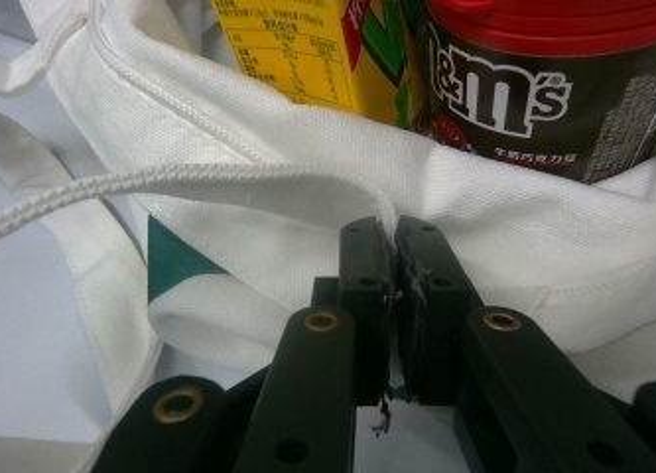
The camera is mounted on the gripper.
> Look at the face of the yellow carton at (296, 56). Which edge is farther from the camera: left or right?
Left.
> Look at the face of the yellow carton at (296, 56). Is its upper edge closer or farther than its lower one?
Closer.
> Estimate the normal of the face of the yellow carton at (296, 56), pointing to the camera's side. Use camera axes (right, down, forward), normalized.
[-0.48, 0.77, -0.42]
